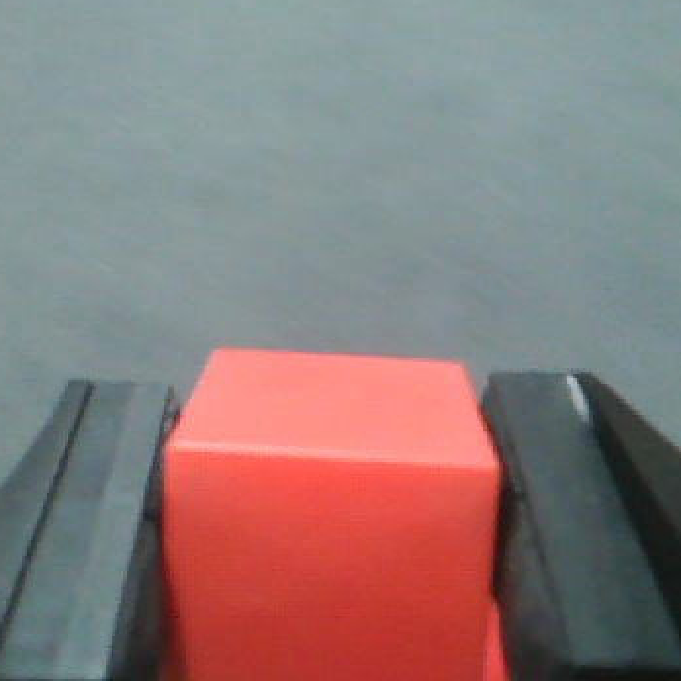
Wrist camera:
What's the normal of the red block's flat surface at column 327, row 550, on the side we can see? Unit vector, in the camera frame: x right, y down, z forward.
[0.01, 0.32, -0.95]

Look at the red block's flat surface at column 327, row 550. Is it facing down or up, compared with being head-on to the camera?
down

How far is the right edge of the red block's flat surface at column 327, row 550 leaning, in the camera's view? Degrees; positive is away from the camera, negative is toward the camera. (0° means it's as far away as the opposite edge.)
0

